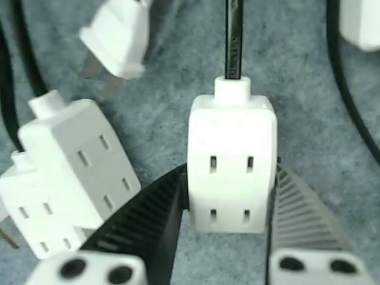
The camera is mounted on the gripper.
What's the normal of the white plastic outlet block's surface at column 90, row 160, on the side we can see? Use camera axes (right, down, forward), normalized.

x=0.69, y=-0.11, z=-0.72

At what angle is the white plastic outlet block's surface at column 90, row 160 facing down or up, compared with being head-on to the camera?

up by 4 degrees

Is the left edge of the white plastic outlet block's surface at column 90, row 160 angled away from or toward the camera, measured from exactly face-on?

toward the camera

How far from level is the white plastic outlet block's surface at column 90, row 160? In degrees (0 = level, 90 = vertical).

60 degrees

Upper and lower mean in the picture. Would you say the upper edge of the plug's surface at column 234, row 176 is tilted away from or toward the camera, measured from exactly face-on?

toward the camera

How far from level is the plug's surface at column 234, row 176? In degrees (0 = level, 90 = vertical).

8 degrees

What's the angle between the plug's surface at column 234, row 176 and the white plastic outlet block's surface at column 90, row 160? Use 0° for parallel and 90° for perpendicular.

60 degrees

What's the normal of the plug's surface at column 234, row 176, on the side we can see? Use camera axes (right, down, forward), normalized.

x=-0.16, y=0.38, z=-0.91

